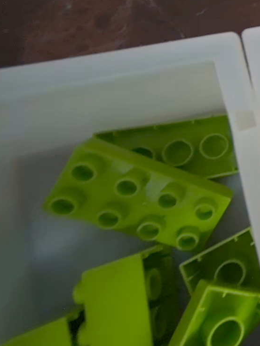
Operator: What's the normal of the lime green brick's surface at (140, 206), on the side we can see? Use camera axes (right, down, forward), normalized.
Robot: [-0.33, 0.33, -0.88]
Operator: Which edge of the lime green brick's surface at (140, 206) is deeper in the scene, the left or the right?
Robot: Left
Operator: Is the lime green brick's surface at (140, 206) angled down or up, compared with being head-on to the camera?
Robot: Down
